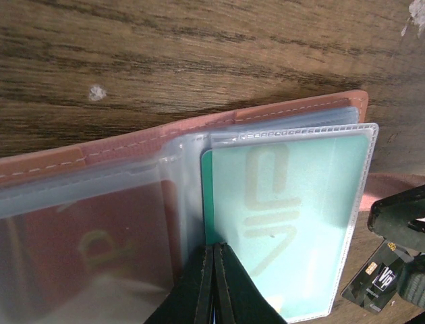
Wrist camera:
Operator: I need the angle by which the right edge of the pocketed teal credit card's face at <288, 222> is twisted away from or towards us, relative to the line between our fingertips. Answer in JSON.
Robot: {"direction": "away", "degrees": 11}
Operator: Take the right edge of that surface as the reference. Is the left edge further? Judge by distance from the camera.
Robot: No
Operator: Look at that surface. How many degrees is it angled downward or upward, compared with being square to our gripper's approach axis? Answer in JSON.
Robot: {"direction": "down", "degrees": 1}
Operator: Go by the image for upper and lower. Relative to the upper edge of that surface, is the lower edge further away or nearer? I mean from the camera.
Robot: Further away
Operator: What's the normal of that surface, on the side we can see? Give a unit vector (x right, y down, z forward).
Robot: x=0.19, y=0.42, z=-0.89
